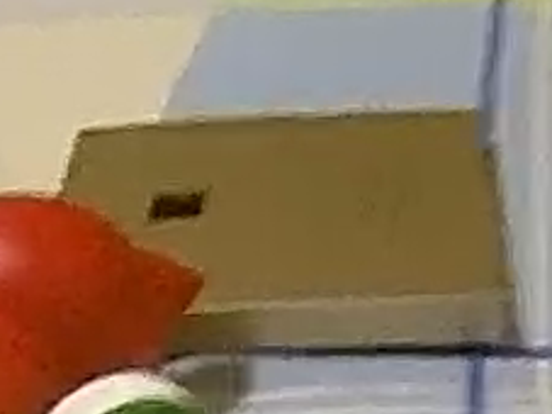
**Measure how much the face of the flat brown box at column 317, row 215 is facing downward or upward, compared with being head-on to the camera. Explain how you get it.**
Normal (right, down, forward): x=-0.06, y=-0.89, z=-0.45
Result: up by 63 deg

